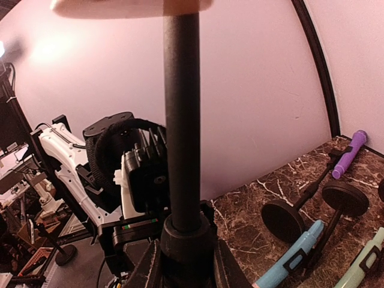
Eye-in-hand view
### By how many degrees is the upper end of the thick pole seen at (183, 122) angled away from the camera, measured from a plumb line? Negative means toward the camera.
-3

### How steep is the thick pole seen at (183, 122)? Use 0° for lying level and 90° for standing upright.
66°.

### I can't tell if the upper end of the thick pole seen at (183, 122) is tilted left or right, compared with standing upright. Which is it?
Right.

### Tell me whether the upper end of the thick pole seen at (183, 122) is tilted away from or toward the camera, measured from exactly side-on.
Toward.

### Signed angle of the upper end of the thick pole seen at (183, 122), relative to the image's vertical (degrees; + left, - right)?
1

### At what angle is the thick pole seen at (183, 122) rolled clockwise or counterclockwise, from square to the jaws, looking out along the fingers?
0°.

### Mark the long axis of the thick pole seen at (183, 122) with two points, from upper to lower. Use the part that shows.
(181, 13) and (185, 231)

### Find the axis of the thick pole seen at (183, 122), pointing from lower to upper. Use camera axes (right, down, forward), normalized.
(0.00, -0.94, -0.33)

